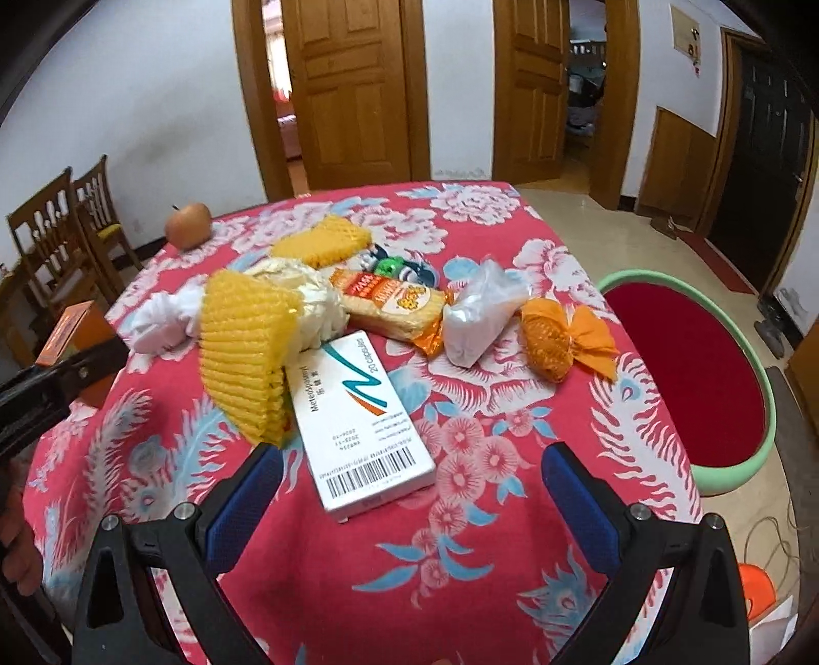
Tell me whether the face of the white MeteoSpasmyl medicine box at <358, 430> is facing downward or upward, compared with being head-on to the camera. up
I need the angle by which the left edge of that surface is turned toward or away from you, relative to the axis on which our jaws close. 2° away
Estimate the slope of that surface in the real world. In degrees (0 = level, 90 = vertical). 2°
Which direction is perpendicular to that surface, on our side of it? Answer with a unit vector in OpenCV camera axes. [-0.04, -0.70, -0.71]
